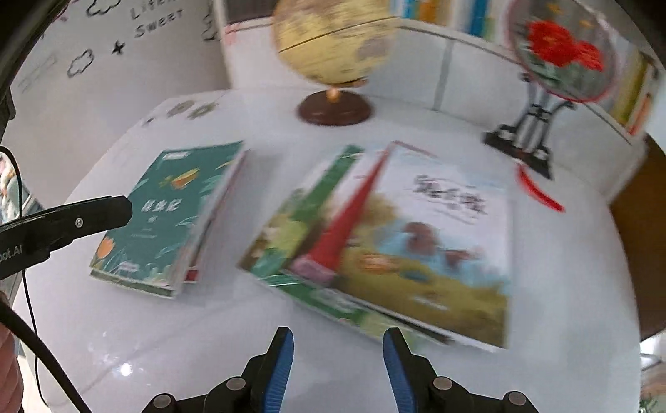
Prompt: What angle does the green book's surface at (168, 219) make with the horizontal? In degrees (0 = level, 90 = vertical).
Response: 1 degree

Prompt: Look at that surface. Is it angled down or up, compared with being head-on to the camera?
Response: up

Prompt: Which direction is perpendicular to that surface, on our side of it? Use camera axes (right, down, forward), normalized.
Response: x=-0.03, y=-0.68, z=-0.74

